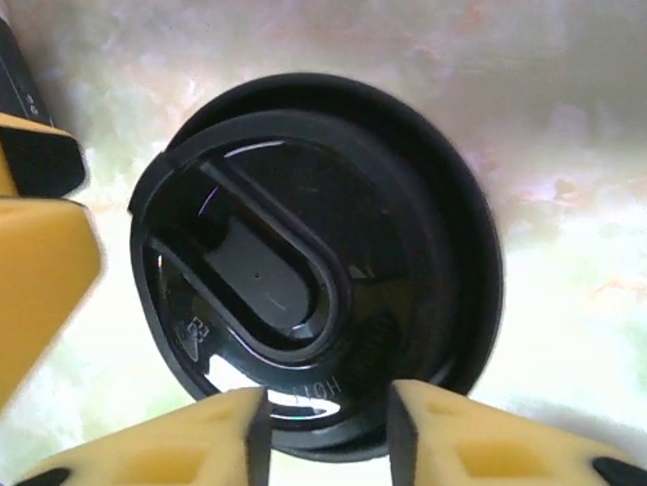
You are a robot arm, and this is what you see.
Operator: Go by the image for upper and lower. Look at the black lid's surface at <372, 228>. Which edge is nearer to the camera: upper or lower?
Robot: Upper
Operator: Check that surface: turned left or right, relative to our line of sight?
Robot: Left
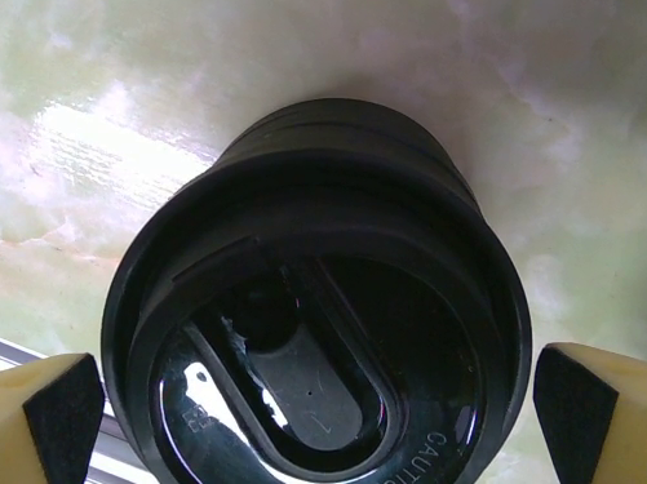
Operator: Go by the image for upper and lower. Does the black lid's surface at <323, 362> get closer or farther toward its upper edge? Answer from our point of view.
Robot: Closer
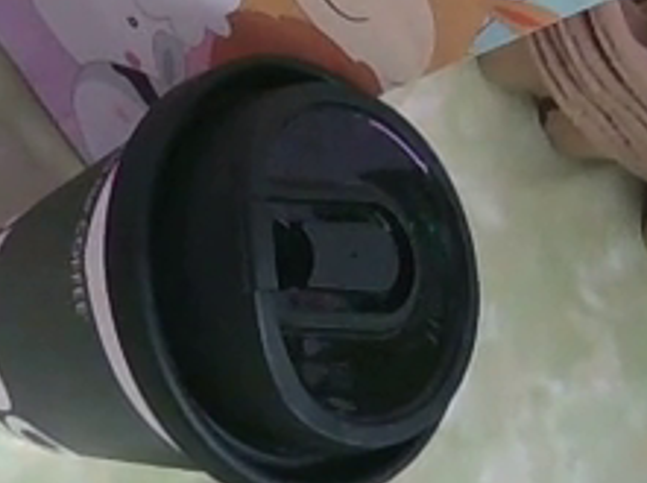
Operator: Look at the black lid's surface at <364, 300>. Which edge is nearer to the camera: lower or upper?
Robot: Lower
